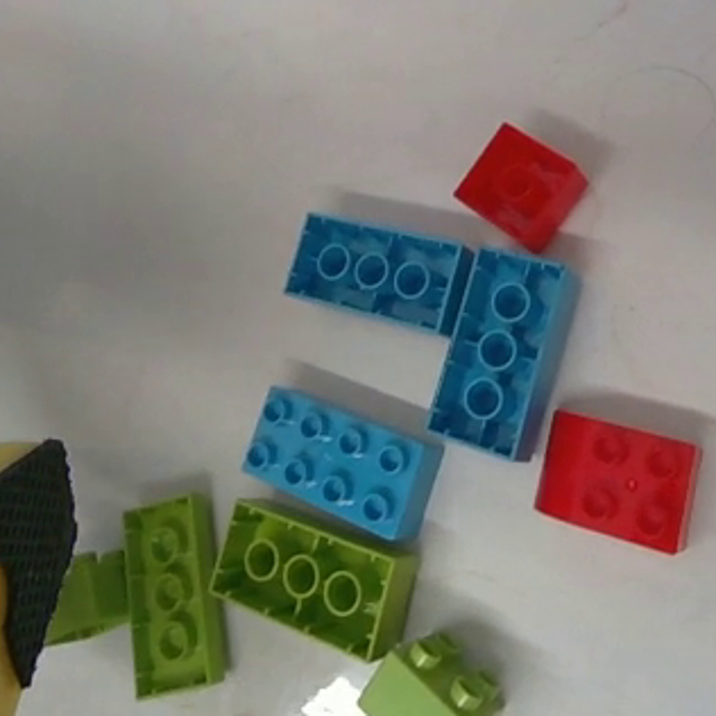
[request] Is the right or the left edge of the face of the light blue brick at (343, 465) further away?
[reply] the left edge
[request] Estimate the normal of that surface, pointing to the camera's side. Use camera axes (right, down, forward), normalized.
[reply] x=-0.44, y=-0.16, z=-0.88
